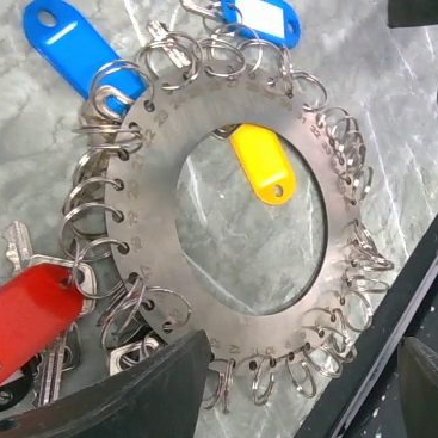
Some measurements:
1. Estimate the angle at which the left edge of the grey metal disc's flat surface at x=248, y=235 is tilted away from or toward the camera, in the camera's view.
toward by 34 degrees
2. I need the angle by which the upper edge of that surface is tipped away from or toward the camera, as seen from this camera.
away by 10 degrees
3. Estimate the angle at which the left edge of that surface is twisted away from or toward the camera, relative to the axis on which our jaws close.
toward by 42 degrees
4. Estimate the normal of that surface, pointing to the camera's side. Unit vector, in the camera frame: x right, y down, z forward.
(0.49, -0.17, -0.85)
